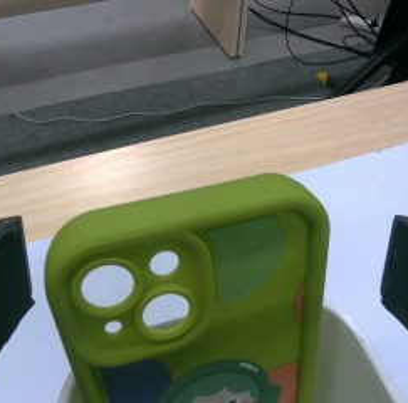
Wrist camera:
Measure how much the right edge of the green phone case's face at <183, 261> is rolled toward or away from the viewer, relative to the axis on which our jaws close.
away from the viewer by 15°
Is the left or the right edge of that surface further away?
the right edge
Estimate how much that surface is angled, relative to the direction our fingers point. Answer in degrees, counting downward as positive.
7
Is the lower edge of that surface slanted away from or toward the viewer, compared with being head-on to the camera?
away from the viewer
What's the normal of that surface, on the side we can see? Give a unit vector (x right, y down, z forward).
(0.33, 0.42, -0.85)
